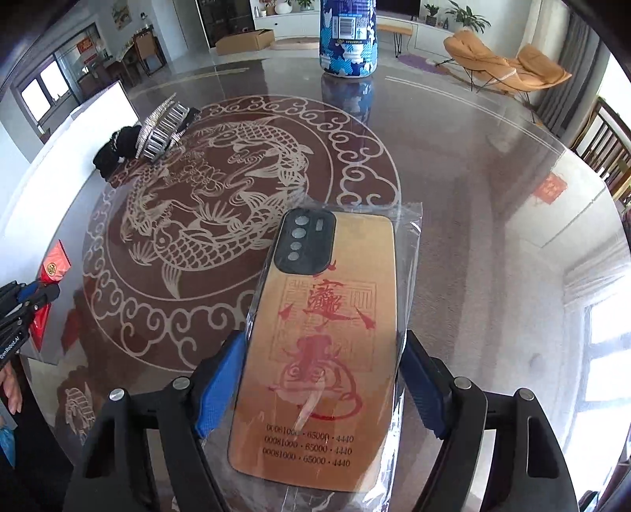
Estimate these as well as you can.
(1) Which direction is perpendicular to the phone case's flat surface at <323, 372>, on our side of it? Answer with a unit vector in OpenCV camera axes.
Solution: (-0.06, -0.58, -0.81)
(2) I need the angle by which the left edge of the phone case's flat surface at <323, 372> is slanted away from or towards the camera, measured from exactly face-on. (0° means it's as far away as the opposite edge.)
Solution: 2° away.
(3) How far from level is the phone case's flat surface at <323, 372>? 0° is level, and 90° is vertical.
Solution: 9°.
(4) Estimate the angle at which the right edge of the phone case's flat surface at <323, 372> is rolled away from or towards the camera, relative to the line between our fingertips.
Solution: 3° towards.
